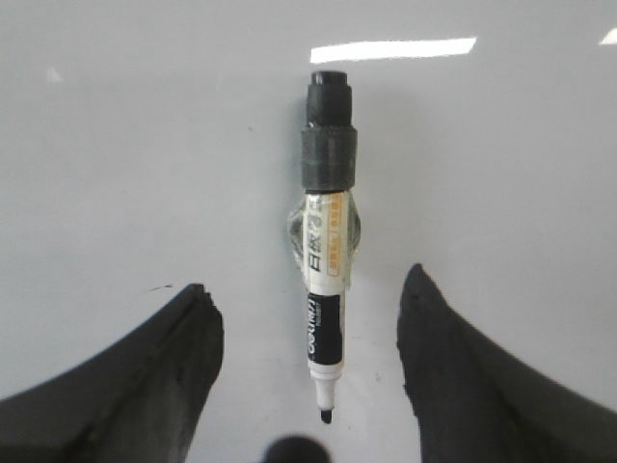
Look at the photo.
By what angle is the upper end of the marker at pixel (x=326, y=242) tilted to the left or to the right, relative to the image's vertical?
1° right
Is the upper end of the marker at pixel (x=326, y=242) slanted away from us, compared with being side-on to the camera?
Nope
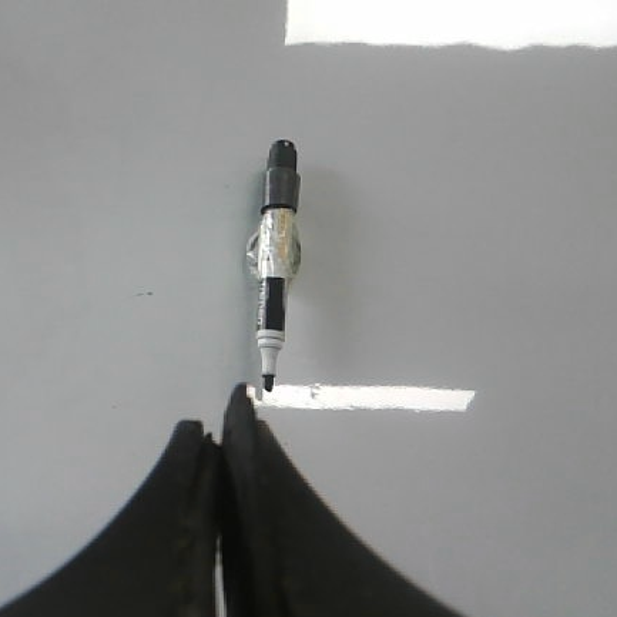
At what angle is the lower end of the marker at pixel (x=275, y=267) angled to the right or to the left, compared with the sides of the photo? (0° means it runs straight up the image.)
4° left
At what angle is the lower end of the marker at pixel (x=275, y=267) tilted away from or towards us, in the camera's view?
20° towards
